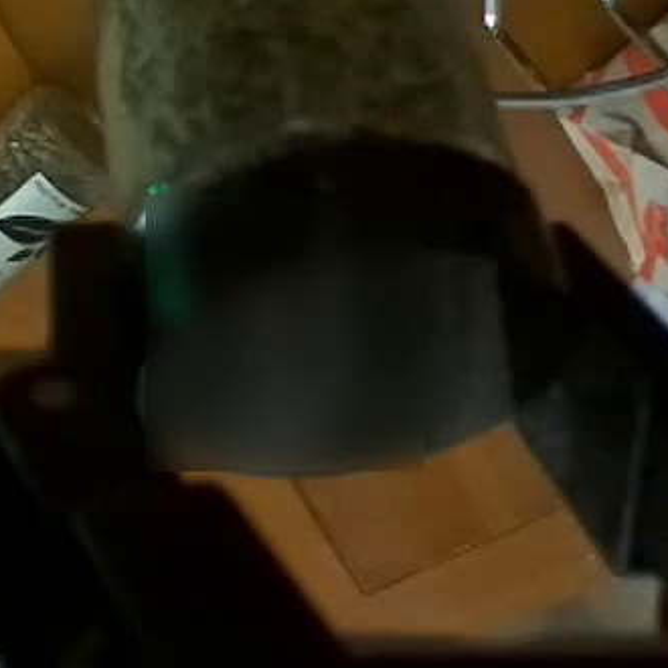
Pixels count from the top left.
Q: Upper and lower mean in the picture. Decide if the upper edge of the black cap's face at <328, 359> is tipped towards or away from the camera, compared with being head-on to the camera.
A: towards the camera
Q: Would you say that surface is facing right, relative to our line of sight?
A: yes
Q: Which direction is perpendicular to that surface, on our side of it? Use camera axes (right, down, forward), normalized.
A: [0.23, 0.66, -0.72]
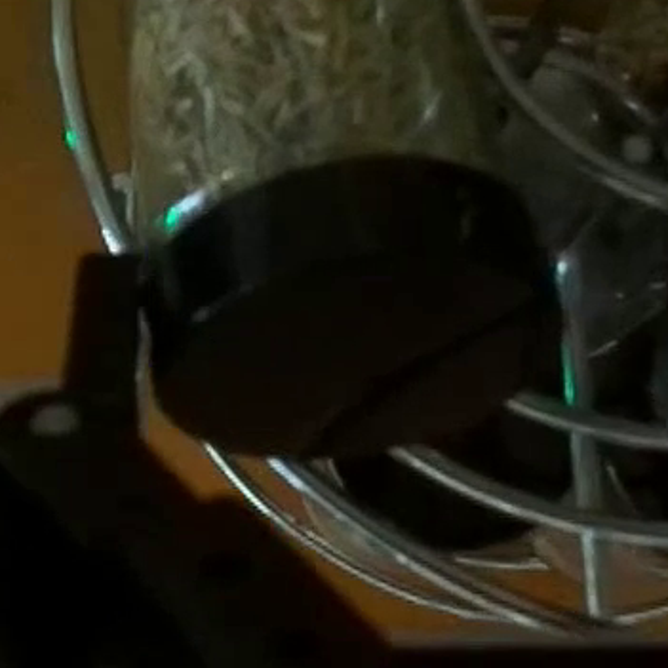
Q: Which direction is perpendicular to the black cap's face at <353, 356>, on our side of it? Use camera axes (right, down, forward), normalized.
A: [0.16, 0.83, -0.54]
